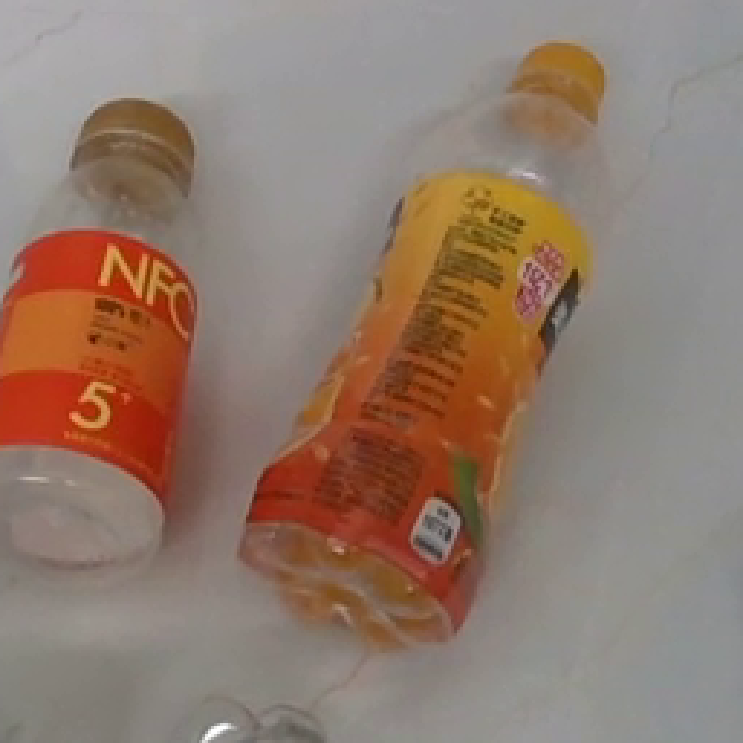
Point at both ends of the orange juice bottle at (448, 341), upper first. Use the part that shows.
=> (565, 42) and (334, 630)
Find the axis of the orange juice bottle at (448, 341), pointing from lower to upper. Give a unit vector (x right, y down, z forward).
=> (0.33, -0.78, 0.53)
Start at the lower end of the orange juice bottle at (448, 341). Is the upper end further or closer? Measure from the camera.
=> Further
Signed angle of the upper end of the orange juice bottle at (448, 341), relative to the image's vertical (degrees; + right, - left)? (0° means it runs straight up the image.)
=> 21
